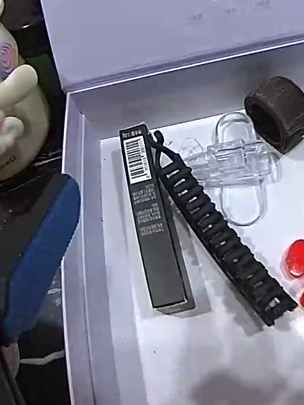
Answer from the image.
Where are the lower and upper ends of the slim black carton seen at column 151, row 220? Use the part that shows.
column 175, row 313 and column 130, row 126
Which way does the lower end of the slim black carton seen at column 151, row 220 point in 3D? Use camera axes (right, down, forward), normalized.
(0.21, 0.88, -0.43)
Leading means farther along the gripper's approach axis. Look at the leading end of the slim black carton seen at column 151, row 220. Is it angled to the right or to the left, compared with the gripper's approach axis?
To the left.
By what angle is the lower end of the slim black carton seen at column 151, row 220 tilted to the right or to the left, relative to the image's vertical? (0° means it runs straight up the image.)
14° to the right.
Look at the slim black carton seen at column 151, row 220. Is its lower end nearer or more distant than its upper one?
Nearer.
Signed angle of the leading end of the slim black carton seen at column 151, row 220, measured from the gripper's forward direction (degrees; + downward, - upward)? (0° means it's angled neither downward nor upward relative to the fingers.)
-31
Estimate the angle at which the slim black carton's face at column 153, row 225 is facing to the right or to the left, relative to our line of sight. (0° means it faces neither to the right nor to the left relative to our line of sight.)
15° to the left.
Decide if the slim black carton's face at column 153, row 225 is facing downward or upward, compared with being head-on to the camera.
Upward.
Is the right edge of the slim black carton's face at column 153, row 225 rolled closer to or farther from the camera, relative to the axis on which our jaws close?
Closer to the camera.
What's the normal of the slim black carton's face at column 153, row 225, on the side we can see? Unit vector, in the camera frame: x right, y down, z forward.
(-0.25, -0.38, -0.89)
